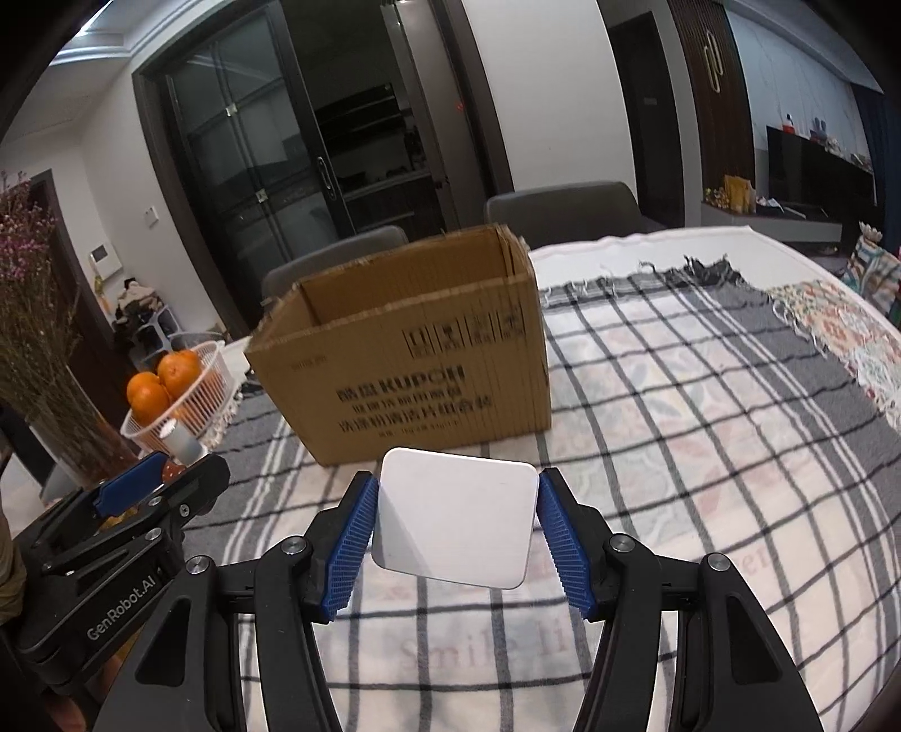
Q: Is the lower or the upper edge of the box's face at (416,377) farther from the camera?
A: lower
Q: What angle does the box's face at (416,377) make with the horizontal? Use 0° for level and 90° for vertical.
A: 90 degrees
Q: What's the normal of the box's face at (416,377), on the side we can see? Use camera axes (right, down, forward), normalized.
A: x=0.01, y=0.60, z=-0.80
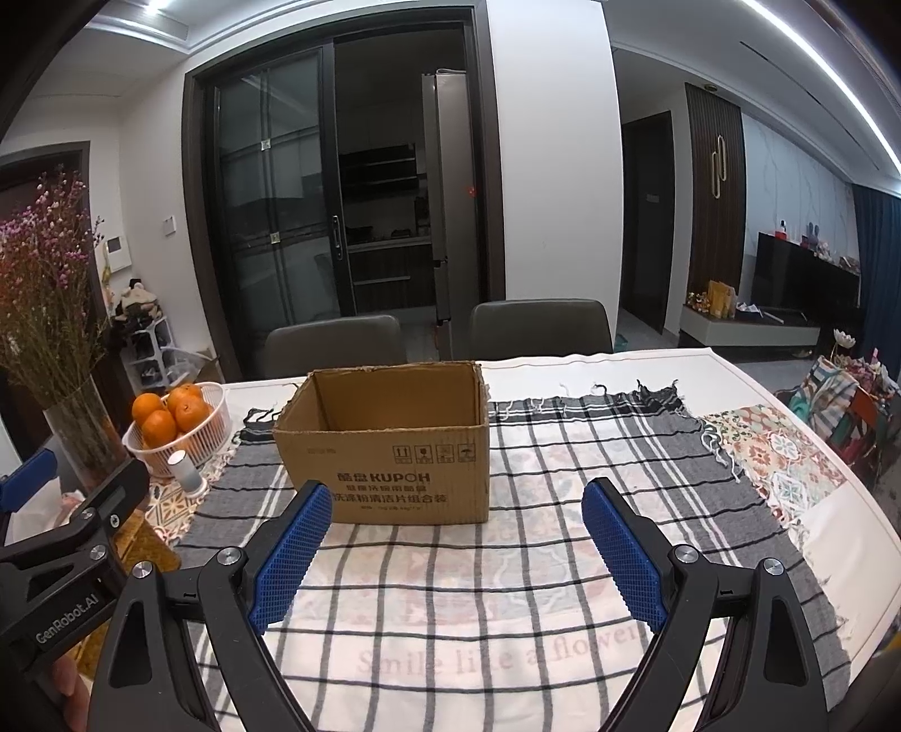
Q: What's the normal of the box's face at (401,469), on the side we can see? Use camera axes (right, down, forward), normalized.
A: x=-0.01, y=0.45, z=-0.90
